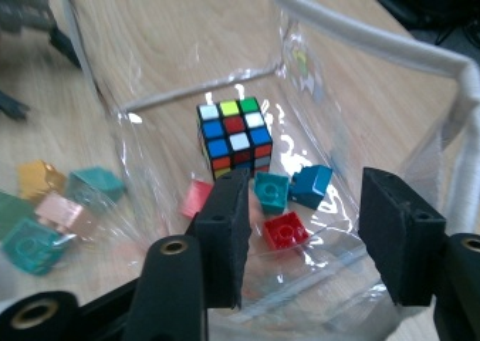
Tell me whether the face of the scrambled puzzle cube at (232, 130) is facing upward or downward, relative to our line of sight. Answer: upward
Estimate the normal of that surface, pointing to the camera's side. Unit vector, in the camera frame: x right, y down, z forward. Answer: [0.01, -0.47, -0.88]
